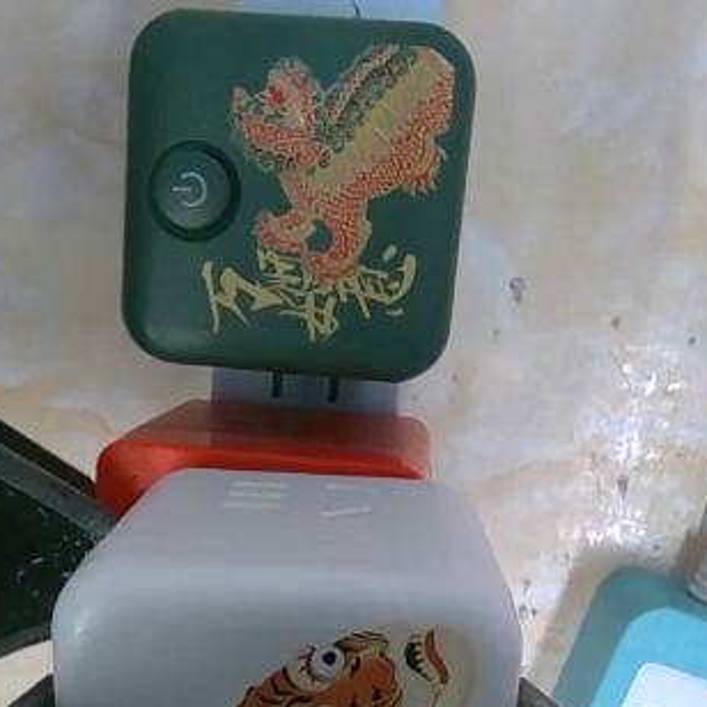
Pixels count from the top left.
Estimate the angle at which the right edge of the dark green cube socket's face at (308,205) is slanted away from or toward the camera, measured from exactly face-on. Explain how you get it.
Normal (right, down, forward): [-0.04, 0.05, -1.00]
Result: toward by 5°
